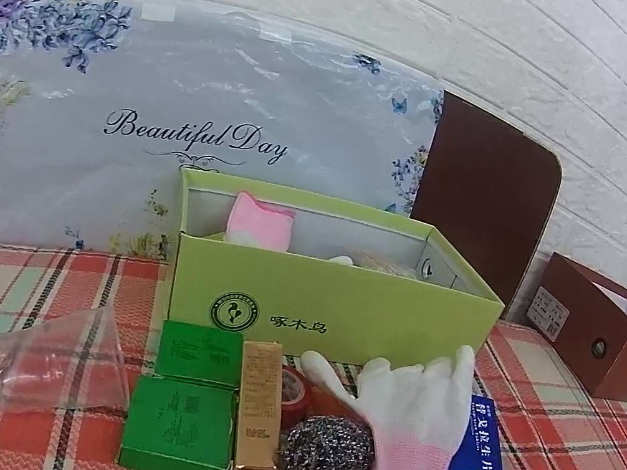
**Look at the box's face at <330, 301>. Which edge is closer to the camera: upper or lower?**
upper

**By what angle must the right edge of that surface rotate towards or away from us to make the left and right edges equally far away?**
turn it 15 deg towards us

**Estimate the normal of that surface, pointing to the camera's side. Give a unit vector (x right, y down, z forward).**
[0.20, 0.44, -0.87]

